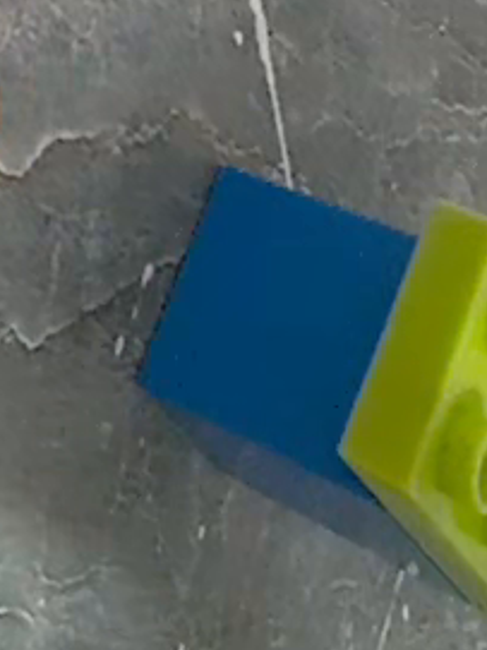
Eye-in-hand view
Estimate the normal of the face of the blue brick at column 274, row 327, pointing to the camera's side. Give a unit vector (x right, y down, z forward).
(-0.40, -0.29, -0.87)
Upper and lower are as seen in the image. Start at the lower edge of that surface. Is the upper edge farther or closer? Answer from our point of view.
farther
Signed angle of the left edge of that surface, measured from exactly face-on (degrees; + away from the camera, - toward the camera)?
24
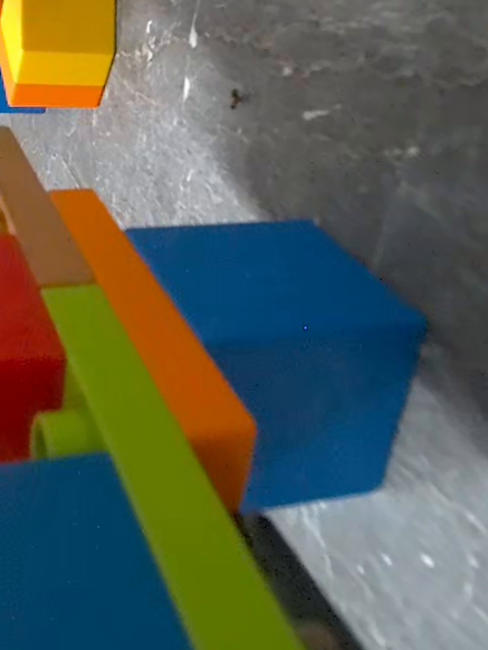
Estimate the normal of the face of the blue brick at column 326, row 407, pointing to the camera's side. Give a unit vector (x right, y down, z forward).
(0.43, 0.54, -0.73)
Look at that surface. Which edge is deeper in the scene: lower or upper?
lower
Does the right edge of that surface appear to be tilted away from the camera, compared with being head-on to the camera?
yep
